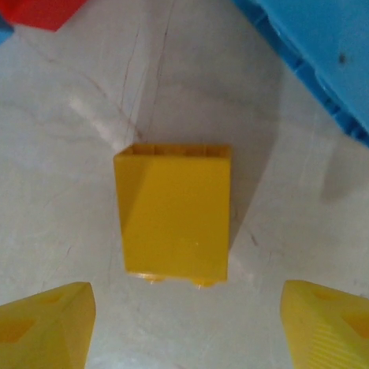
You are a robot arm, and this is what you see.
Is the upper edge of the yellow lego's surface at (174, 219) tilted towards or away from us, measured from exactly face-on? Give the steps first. Normal (right, down, forward): (-0.18, 0.33, -0.93)
Result: Towards.
